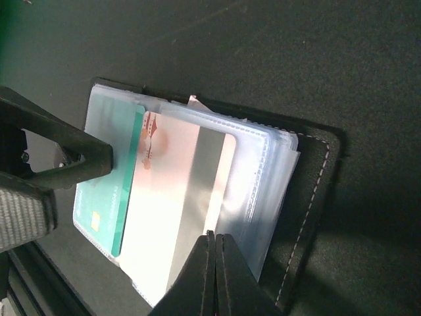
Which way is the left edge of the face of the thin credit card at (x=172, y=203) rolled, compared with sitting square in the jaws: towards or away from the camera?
away from the camera

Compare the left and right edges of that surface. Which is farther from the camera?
the left edge

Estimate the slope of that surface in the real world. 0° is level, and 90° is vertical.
1°

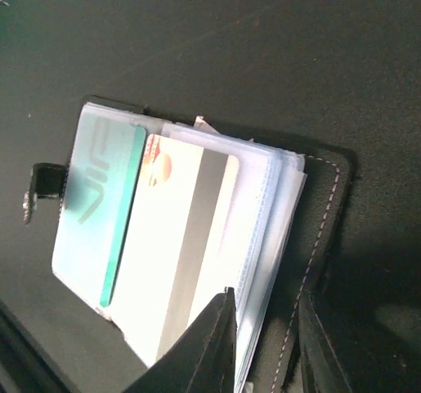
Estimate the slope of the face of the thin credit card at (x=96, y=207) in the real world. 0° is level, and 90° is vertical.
1°

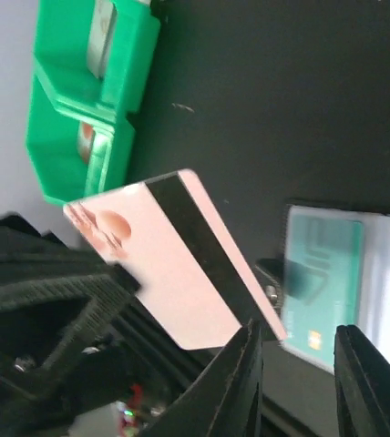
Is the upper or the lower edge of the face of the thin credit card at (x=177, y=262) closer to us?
the upper edge

